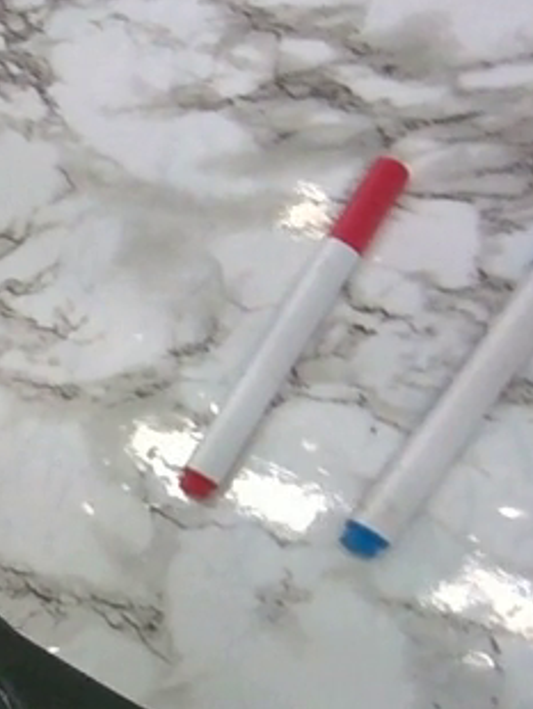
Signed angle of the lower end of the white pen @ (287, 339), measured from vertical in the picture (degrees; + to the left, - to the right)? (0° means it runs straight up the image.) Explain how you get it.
Ends: lower (190, 496); upper (397, 160)
Result: 32
